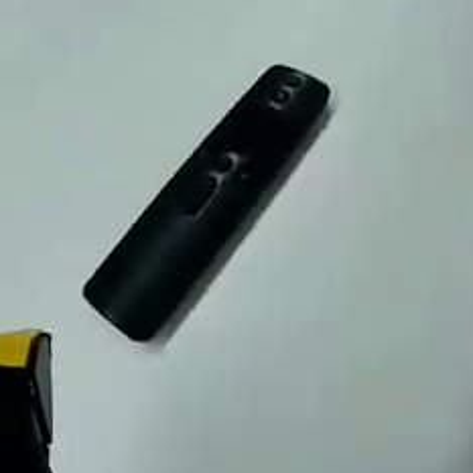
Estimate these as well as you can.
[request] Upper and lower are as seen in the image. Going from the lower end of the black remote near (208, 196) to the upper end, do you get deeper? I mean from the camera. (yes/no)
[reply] Yes.
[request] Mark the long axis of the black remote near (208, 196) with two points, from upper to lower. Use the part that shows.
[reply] (313, 75) and (104, 317)
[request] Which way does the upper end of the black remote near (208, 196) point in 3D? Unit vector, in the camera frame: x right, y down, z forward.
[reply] x=0.61, y=-0.76, z=0.20
